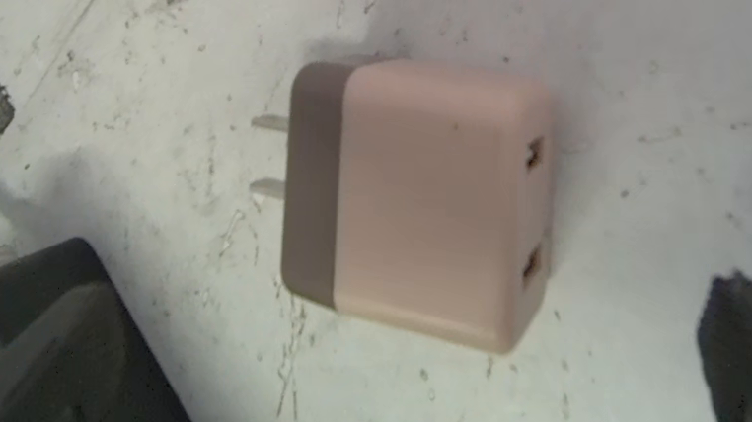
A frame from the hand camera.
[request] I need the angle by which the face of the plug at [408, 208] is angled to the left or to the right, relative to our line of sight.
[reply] To the left by 24 degrees.
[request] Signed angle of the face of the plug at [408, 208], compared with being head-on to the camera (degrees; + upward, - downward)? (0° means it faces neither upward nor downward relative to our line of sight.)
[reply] -16
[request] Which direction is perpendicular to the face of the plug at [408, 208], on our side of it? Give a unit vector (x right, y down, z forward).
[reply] [-0.44, 0.25, -0.86]
